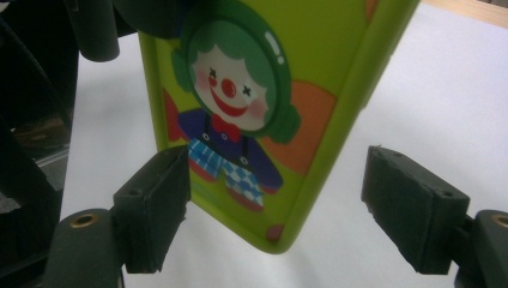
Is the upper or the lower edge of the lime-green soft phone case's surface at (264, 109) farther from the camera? lower
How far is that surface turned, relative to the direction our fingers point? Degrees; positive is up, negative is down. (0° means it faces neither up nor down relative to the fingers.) -18
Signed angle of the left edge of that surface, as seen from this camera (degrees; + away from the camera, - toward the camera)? 37
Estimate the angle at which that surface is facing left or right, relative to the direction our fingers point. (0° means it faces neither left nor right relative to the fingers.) left by 37°
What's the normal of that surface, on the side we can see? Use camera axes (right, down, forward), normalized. (-0.59, 0.48, -0.66)
